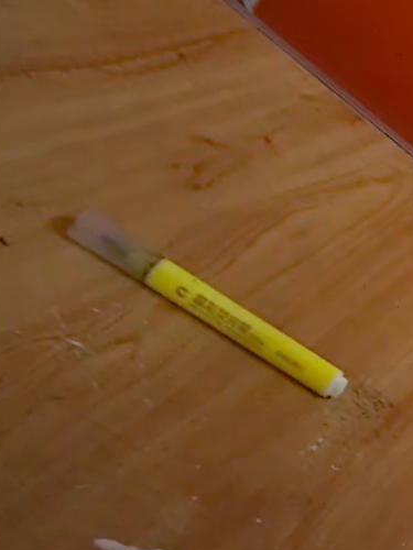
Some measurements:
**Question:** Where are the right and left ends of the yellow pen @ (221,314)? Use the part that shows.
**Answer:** (345,391) and (71,220)

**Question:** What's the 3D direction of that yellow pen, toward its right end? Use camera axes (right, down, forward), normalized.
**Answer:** (0.78, 0.56, -0.27)

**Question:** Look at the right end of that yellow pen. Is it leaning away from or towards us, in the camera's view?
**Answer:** Towards

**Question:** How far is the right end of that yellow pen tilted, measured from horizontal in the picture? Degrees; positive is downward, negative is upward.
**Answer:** 32

